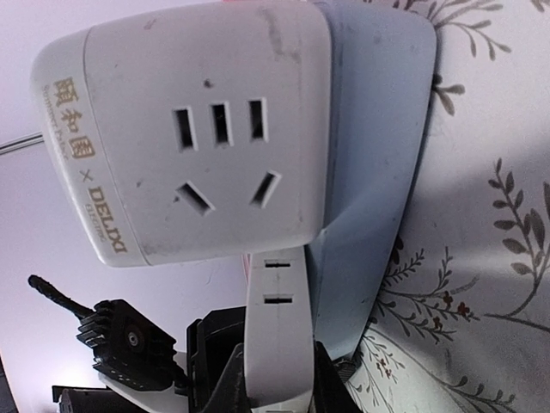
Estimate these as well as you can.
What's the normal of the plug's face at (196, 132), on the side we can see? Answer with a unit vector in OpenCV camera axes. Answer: [0.17, 0.54, -0.82]
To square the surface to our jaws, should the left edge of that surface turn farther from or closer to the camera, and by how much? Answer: turn it farther from the camera by 10 degrees
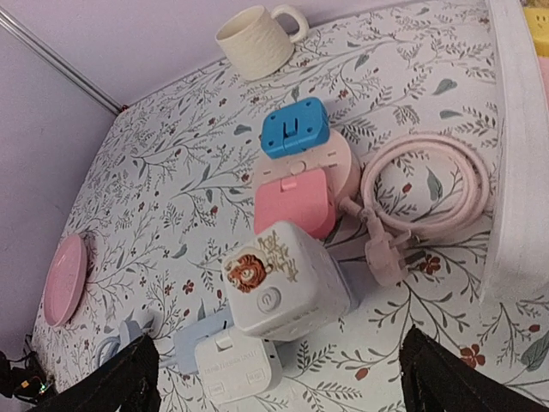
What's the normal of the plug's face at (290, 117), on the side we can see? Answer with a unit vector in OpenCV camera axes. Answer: [-0.50, -0.43, -0.75]
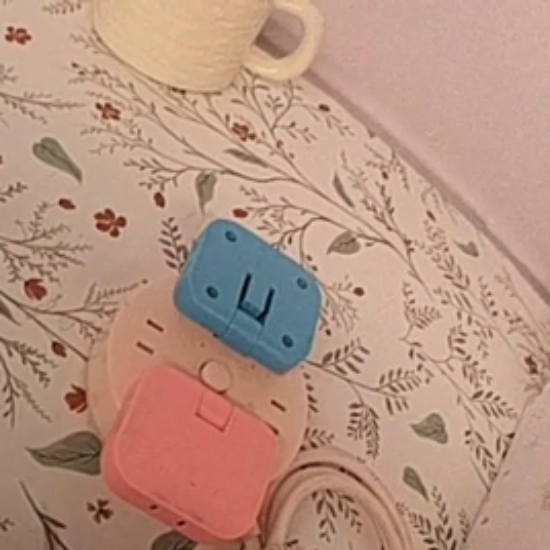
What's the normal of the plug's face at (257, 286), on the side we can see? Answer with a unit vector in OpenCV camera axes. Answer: [0.53, -0.49, -0.69]
